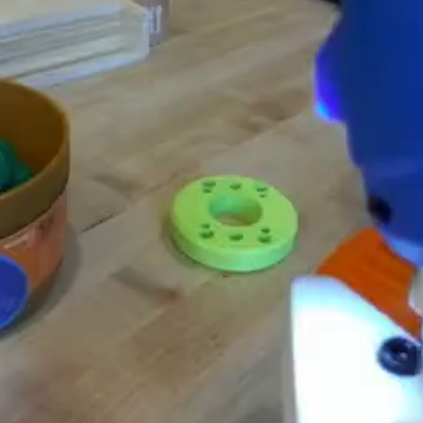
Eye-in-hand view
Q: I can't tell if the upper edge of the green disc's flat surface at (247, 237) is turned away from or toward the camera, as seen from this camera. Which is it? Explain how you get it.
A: Normal (right, down, forward): x=0.05, y=-0.78, z=-0.63
Result: away from the camera
